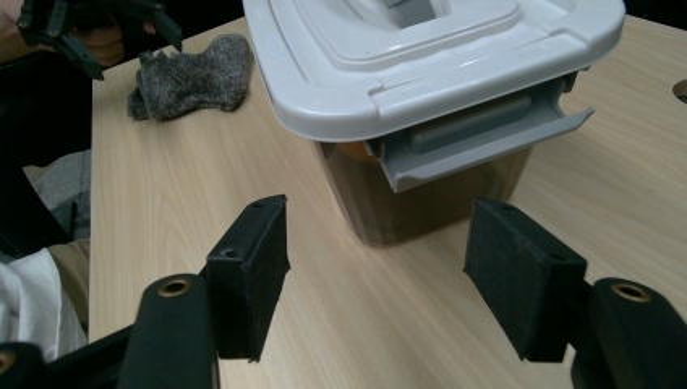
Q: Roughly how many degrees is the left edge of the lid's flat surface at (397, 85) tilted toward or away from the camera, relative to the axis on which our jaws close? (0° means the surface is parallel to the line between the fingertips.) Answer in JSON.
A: {"direction": "away", "degrees": 8}
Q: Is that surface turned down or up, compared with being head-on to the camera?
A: up
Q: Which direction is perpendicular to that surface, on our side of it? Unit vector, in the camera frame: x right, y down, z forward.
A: x=-0.13, y=-0.64, z=-0.75
